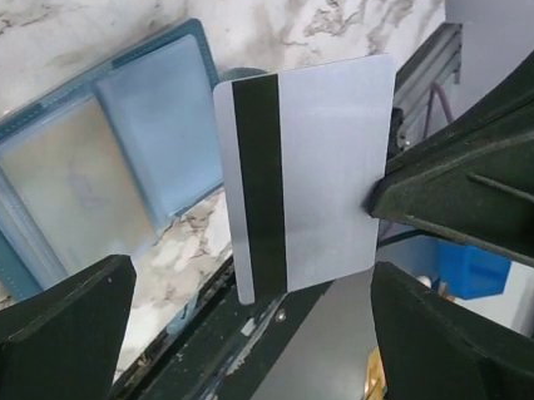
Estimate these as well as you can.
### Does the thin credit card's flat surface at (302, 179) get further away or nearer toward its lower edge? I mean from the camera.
further away

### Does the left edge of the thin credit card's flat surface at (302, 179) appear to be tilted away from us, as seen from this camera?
no

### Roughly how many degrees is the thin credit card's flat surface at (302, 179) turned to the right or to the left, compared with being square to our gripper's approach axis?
to the right by 18°

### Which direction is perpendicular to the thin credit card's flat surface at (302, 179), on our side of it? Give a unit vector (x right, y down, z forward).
x=0.30, y=0.54, z=-0.79

